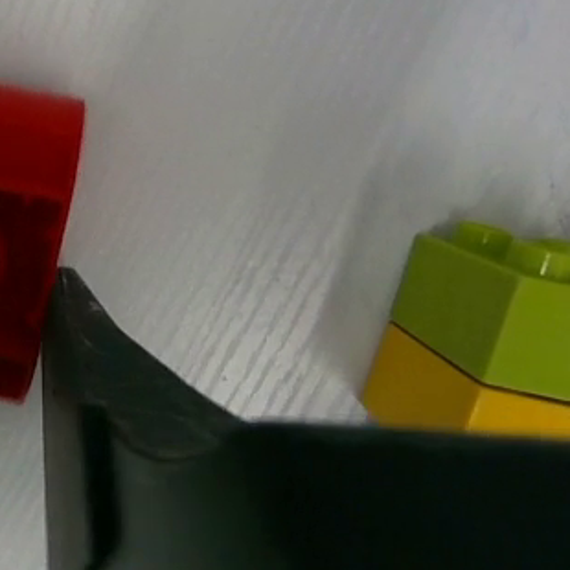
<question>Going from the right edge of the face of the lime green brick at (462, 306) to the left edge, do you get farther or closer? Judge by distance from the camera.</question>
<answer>farther</answer>
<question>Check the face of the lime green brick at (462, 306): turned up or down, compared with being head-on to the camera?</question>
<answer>up</answer>
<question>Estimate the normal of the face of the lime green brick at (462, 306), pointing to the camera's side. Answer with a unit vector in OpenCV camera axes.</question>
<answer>(-0.86, -0.15, -0.48)</answer>
